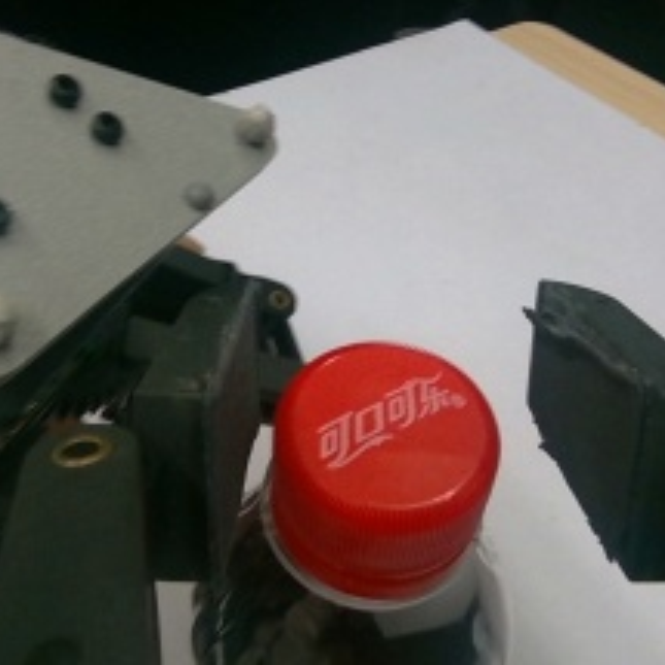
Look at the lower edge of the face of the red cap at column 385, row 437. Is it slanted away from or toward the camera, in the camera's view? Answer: toward
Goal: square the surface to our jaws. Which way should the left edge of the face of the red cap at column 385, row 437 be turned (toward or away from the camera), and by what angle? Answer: turn it away from the camera by 5°
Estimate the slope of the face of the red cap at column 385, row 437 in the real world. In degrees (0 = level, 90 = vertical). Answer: 6°
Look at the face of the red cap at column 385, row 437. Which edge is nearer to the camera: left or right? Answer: left
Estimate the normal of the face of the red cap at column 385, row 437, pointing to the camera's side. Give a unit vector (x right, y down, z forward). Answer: (0.09, -0.68, -0.72)
